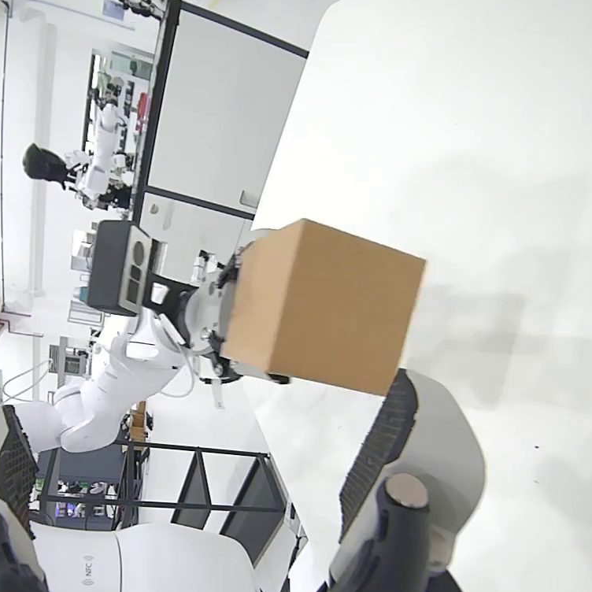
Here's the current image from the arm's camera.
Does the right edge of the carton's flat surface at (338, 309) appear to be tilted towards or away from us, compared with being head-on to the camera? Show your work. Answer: Normal (right, down, forward): (0.27, -0.02, -0.96)
Result: away from us
